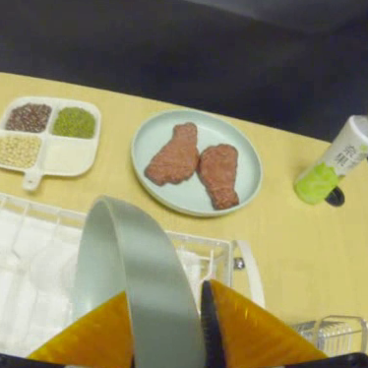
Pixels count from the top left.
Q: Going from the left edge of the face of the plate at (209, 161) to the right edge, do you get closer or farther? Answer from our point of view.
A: Farther
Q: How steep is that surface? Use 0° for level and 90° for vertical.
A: 3 deg
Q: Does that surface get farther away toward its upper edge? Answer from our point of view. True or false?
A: True
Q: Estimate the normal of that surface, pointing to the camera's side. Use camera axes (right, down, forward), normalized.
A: [0.22, -0.57, -0.79]
